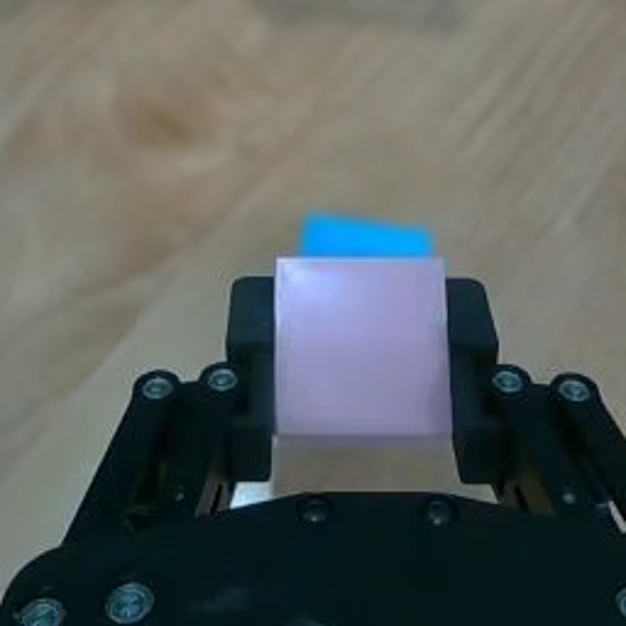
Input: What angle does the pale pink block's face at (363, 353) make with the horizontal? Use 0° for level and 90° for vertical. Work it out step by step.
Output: Normal (right, down, forward): (0.05, -0.27, -0.96)
Up: (0.01, -0.33, -0.94)
Result: 4°
